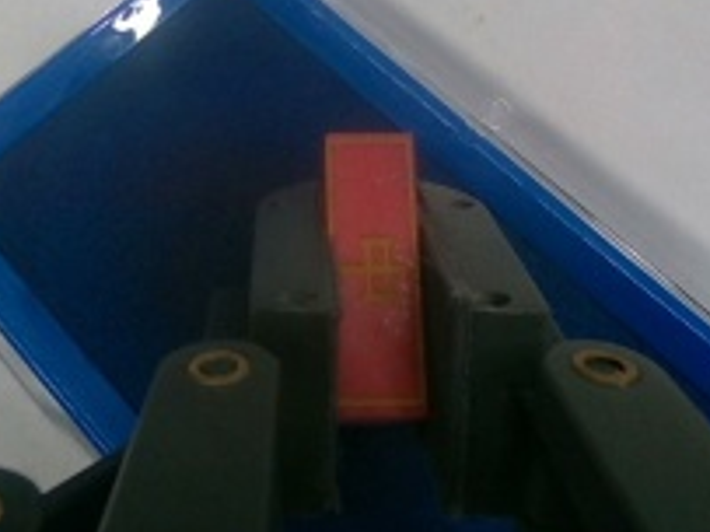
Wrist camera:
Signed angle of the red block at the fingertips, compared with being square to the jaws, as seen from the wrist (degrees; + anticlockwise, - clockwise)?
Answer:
1
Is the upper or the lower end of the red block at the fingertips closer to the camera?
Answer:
the lower end
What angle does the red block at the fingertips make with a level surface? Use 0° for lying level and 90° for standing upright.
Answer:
1°
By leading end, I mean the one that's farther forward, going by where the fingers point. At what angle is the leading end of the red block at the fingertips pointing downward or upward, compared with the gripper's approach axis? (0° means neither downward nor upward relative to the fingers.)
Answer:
upward by 53°
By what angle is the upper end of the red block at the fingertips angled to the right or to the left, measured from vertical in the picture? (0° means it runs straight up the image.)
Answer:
to the left by 3°
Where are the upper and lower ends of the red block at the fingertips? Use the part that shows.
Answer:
(369, 132) and (384, 420)
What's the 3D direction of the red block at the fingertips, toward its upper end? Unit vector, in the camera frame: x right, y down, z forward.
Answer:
[-0.04, -0.97, 0.25]
